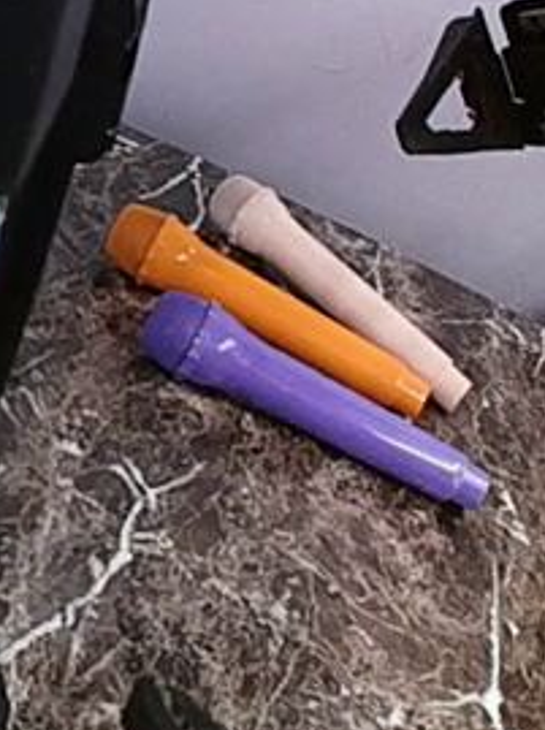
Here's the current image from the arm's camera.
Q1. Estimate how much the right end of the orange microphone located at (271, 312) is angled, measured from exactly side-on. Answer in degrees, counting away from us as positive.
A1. 6

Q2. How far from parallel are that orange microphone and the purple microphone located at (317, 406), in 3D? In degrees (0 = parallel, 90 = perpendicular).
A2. 4 degrees

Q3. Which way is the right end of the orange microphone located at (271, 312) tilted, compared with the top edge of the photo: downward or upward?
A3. Down

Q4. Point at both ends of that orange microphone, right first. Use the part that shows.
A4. (424, 406) and (116, 221)

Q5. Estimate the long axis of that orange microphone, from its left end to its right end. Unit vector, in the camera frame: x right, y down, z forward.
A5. [0.85, 0.50, 0.13]

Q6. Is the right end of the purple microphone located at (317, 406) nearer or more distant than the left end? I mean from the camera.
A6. More distant

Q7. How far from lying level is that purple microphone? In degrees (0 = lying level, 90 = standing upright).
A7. 5 degrees

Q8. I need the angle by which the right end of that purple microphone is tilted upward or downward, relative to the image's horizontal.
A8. 29 degrees down

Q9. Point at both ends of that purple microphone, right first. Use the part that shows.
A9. (482, 499) and (150, 315)

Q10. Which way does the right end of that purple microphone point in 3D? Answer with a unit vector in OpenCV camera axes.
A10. [0.87, 0.46, 0.18]

